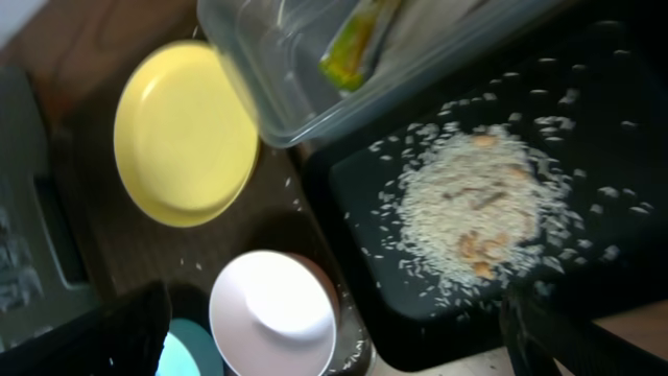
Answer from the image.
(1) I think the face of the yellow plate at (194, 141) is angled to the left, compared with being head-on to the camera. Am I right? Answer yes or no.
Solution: yes
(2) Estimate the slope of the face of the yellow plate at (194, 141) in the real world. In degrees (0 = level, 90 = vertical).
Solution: 1°
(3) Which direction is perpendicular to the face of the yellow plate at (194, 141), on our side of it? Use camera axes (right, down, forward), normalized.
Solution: (-0.32, 0.04, -0.95)
